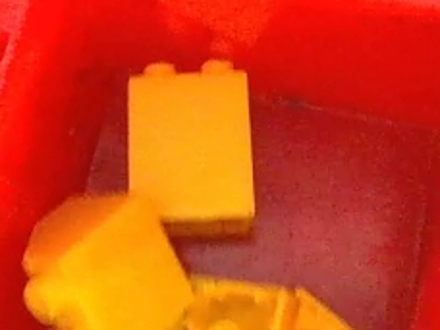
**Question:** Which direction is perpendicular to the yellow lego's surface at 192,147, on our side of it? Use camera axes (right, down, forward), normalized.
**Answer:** x=-0.06, y=-0.21, z=-0.98

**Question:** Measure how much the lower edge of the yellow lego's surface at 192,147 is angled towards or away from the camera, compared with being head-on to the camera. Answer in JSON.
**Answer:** {"direction": "towards", "degrees": 14}

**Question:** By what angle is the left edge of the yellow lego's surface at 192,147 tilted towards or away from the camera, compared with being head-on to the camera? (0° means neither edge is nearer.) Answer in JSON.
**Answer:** {"direction": "away", "degrees": 6}

